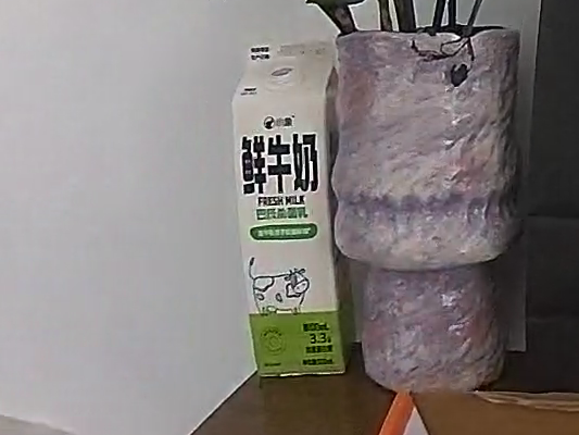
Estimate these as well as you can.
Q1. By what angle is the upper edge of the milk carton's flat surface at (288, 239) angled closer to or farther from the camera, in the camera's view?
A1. 15 degrees closer.

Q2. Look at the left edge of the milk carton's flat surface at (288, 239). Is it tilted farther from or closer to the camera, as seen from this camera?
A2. Farther.

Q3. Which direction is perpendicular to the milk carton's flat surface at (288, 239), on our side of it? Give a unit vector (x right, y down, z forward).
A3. [-0.23, 0.22, -0.95]

